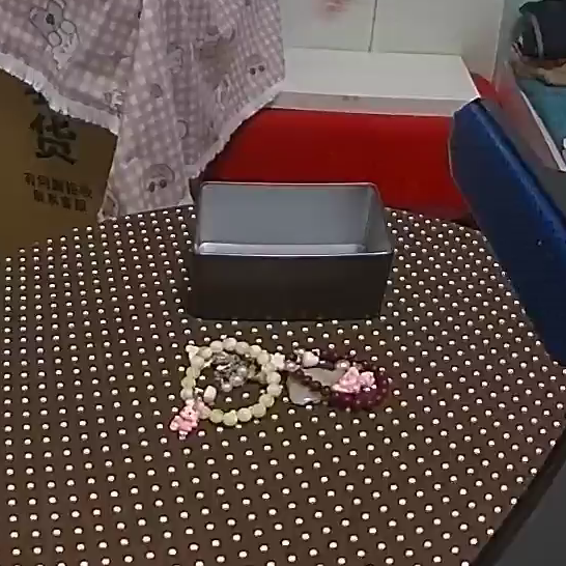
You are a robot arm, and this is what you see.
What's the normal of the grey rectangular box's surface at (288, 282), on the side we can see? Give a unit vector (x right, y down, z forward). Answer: (0.04, 0.67, -0.74)
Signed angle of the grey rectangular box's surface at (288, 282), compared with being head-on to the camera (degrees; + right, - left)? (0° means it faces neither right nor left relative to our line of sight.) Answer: 4
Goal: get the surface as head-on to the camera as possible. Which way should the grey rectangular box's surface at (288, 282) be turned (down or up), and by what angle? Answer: Turn it 42 degrees up
